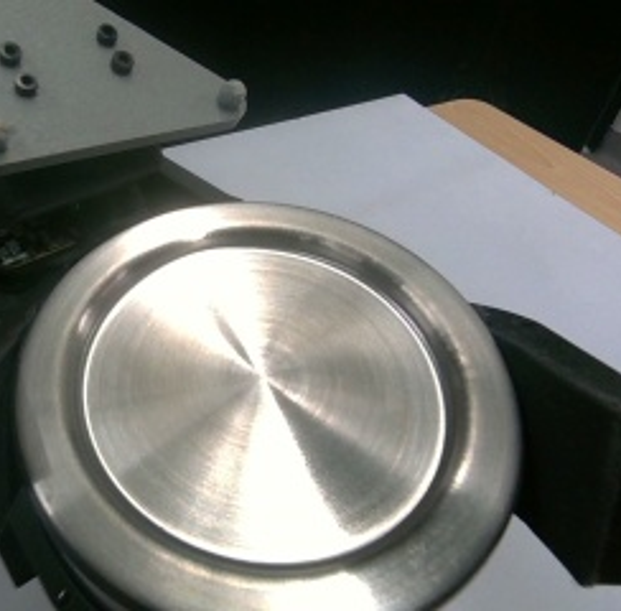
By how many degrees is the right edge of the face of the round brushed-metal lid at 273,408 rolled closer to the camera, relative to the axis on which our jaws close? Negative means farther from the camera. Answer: 0
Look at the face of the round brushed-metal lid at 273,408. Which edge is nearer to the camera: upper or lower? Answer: The lower edge.
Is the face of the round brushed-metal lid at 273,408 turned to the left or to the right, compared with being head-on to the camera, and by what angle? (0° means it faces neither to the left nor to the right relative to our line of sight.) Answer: To the right by 8 deg.
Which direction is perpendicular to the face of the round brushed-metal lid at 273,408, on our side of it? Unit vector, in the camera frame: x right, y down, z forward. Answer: x=0.18, y=-0.49, z=-0.85
